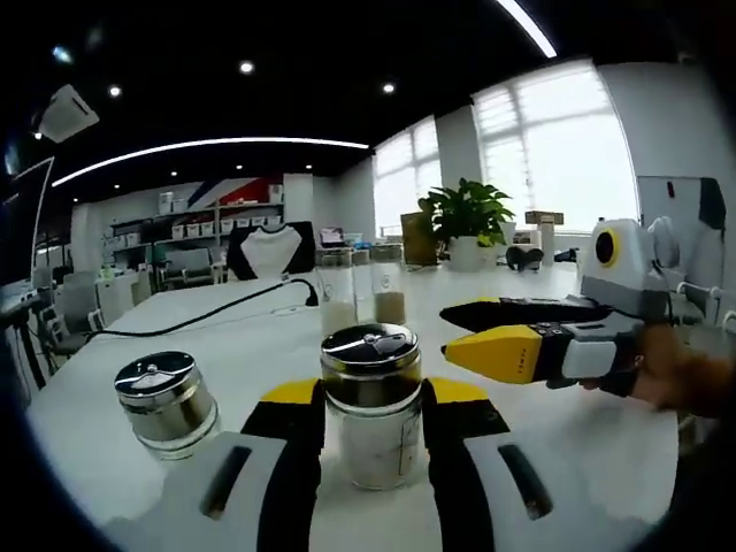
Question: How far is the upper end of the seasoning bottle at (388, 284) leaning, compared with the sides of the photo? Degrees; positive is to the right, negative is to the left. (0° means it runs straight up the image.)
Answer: -2

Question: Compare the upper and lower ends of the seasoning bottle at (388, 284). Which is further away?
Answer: lower

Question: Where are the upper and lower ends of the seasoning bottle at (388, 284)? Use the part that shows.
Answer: (386, 244) and (389, 324)

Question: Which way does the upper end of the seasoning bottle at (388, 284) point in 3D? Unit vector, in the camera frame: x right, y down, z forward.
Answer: [-0.06, -0.99, -0.16]

